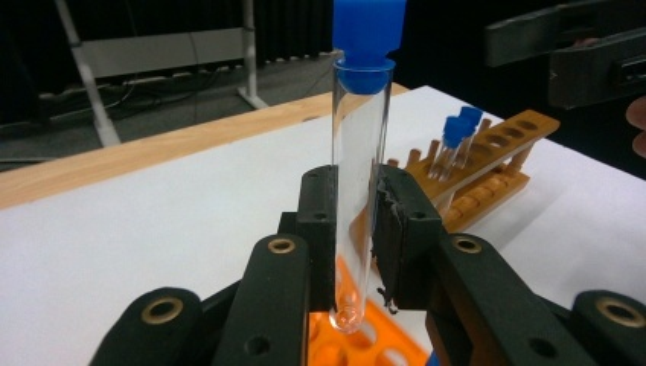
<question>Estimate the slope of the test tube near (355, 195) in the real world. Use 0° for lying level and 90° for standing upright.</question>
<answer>80 degrees</answer>
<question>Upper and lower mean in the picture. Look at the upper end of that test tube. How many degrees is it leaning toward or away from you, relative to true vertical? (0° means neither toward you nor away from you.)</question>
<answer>8 degrees away from me</answer>
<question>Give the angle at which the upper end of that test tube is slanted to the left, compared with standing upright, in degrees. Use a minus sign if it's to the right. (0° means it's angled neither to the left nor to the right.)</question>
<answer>7</answer>
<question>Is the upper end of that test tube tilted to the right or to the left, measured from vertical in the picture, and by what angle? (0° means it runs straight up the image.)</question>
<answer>3 degrees to the right</answer>
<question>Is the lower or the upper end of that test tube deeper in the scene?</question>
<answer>the lower end</answer>
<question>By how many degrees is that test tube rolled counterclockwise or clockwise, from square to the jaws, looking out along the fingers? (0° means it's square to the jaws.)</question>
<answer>0 degrees</answer>
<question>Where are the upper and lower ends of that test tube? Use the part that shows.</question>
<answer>(362, 60) and (348, 333)</answer>
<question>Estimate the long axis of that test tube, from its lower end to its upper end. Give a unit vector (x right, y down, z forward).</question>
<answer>x=-0.01, y=-0.87, z=-0.49</answer>
